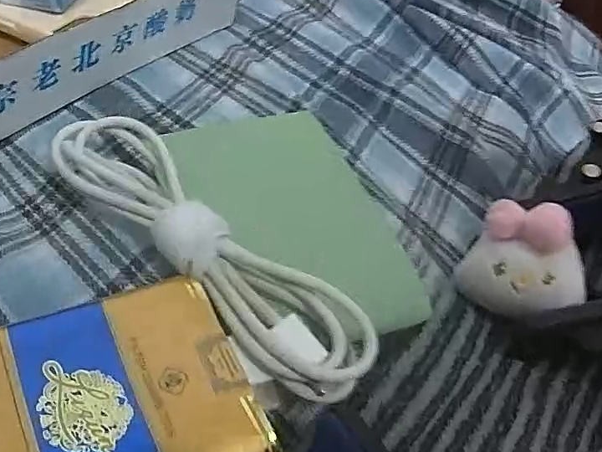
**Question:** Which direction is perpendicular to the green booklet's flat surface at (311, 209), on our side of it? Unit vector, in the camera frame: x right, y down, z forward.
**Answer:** [0.25, -0.66, -0.71]

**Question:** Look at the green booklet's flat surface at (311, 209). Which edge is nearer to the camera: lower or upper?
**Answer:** the lower edge

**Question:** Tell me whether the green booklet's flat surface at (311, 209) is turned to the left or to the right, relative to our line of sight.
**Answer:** to the right

